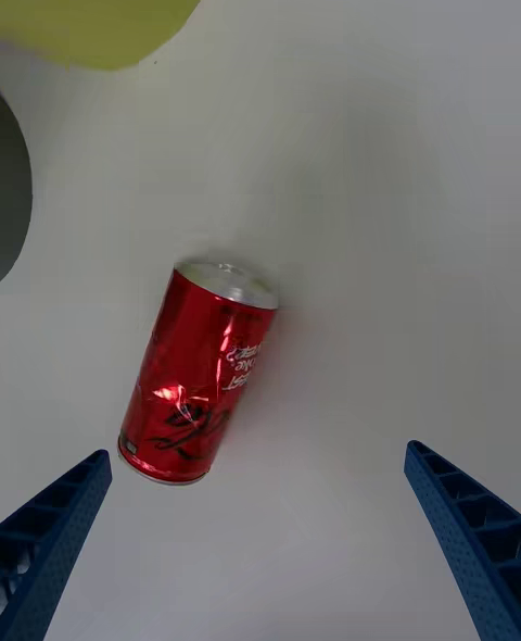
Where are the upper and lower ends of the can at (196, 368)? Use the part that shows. (236, 262) and (154, 480)
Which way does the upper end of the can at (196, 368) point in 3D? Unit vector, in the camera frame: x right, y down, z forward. x=0.37, y=-0.90, z=-0.24
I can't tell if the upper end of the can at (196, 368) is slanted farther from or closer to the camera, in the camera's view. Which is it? Closer
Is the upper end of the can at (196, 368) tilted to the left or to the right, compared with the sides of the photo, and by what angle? 21° right
